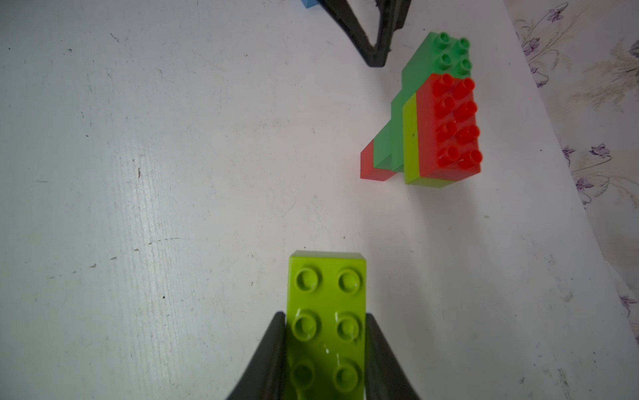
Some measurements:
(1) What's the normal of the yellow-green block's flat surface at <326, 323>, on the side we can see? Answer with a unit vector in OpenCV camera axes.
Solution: x=0.04, y=-0.15, z=-0.99
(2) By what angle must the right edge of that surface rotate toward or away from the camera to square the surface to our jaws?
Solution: turn it toward the camera by 3 deg
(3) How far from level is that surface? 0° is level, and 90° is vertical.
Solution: 10 deg
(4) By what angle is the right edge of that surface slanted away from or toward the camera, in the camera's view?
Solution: away by 4 deg
